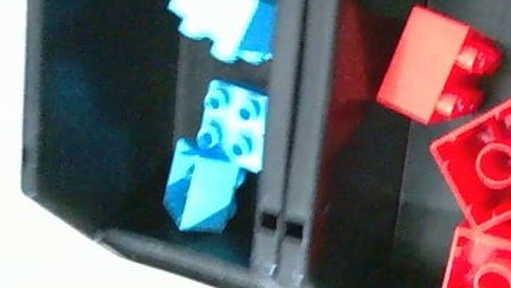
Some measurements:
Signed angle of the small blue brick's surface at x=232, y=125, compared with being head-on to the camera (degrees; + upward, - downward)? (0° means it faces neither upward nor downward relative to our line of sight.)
-1

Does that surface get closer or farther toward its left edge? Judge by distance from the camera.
Farther

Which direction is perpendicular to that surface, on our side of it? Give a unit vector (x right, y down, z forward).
[-0.55, 0.05, -0.83]

